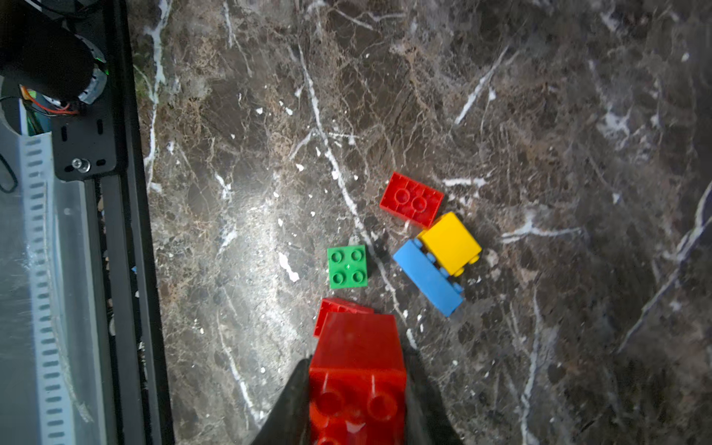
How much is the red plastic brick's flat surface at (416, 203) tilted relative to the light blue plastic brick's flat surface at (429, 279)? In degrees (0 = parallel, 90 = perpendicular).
1 degree
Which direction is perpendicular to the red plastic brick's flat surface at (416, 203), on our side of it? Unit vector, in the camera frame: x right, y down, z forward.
(-0.08, -0.07, -0.99)
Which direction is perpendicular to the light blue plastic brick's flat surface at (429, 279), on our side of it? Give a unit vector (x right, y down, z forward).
(-0.06, -0.07, -1.00)
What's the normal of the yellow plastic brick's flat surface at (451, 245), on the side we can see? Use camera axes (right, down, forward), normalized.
(-0.06, -0.07, -1.00)
